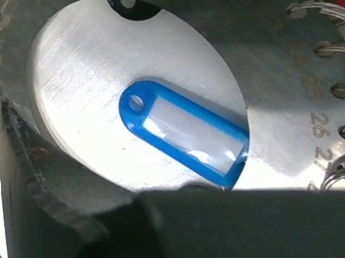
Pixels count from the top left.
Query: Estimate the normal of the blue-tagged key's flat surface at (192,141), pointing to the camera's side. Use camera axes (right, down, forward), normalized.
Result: [-0.35, 0.32, -0.88]
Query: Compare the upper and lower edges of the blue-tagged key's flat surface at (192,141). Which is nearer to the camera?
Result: the upper edge
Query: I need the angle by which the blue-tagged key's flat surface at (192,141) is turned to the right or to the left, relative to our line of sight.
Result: 20 deg to the left
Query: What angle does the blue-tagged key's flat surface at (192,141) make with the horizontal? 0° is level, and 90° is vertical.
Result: 8 deg
